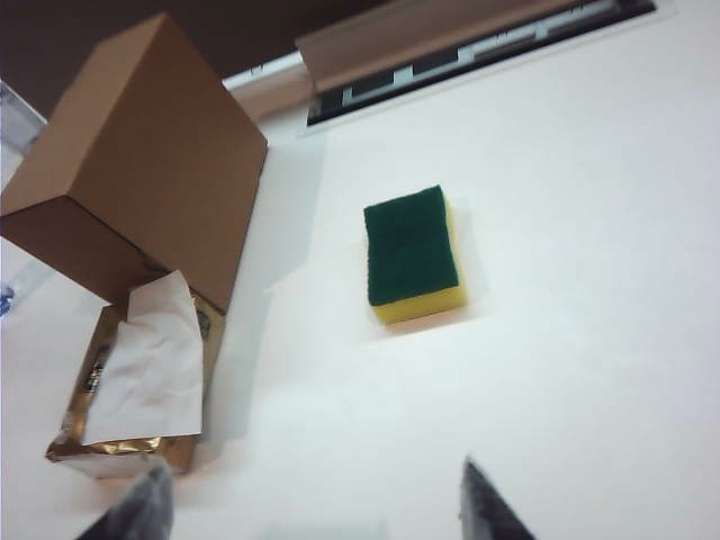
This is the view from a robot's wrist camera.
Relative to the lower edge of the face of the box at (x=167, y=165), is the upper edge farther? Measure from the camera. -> Yes.
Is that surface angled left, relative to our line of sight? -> No.
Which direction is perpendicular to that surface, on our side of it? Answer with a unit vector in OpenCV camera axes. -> (0.90, -0.20, -0.40)
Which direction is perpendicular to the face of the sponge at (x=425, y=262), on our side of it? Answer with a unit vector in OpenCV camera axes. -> (-0.37, -0.55, -0.75)
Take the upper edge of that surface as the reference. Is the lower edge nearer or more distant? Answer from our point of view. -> Nearer.
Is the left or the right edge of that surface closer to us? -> Right.
